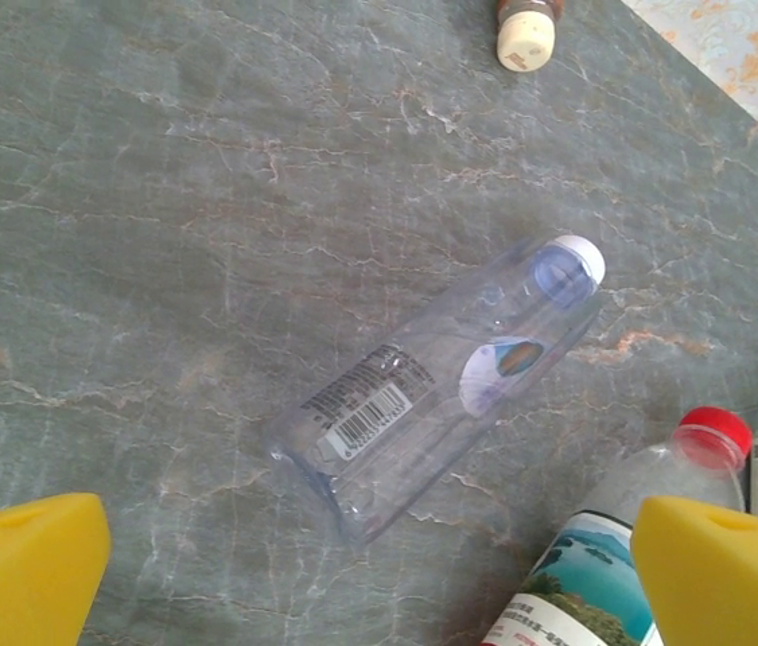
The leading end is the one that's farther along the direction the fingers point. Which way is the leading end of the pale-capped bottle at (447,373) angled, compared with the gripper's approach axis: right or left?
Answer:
right
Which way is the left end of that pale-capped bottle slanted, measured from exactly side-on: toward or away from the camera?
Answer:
toward
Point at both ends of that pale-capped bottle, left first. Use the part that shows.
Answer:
(308,499) and (590,242)
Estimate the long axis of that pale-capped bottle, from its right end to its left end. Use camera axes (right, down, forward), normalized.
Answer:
(-0.67, 0.50, -0.55)
